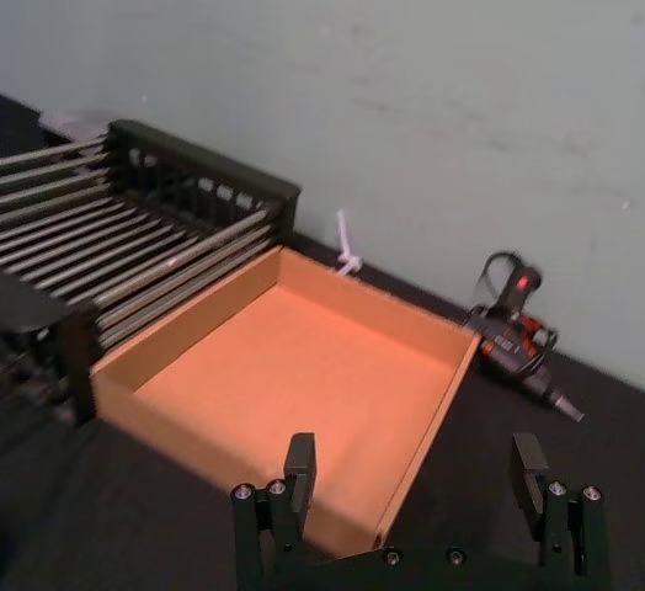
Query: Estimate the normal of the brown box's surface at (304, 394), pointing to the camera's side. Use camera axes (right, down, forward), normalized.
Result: x=0.13, y=-0.81, z=-0.58
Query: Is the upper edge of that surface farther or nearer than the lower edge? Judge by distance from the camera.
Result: farther
